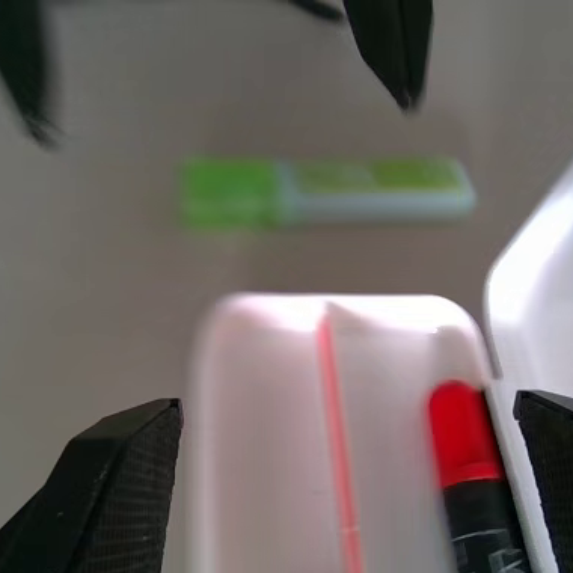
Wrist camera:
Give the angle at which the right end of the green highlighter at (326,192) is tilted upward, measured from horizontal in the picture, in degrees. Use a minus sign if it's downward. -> 2
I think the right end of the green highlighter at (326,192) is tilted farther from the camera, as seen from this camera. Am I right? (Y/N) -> Y
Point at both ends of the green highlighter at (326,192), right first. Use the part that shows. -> (474,189) and (180,197)
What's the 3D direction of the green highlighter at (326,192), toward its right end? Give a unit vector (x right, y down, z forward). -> (0.99, -0.05, 0.14)
